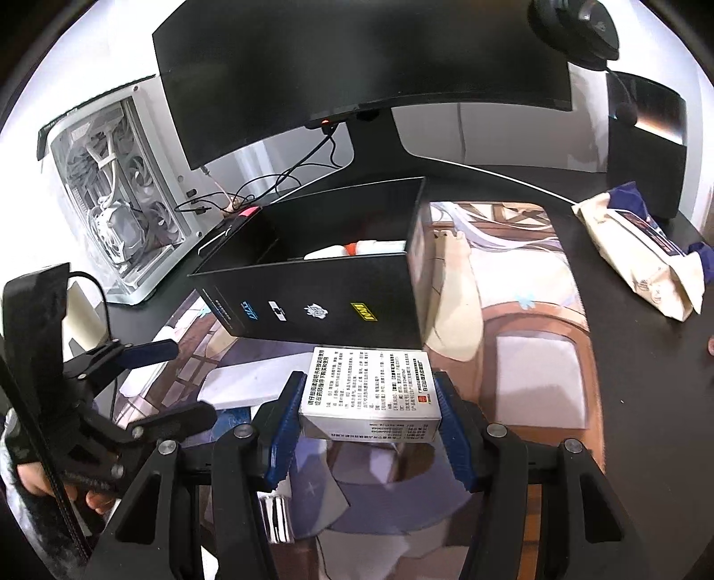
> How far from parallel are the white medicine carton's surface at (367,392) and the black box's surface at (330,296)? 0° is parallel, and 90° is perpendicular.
79 degrees.
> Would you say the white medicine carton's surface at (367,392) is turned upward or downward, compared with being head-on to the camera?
Up.
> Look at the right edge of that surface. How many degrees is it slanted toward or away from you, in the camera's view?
3 degrees away.
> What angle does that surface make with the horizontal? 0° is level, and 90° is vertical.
18 degrees.
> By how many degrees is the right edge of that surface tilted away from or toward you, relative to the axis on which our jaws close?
2 degrees away.
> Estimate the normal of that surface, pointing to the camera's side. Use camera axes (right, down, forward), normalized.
[0.02, -0.85, -0.52]
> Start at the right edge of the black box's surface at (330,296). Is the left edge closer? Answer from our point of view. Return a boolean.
False
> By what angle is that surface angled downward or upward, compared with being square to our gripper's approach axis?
32 degrees down.
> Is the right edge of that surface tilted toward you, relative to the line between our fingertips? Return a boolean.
True
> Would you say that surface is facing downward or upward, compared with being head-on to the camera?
Down.
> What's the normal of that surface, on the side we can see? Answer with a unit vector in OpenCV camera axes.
[-0.28, 0.65, -0.71]
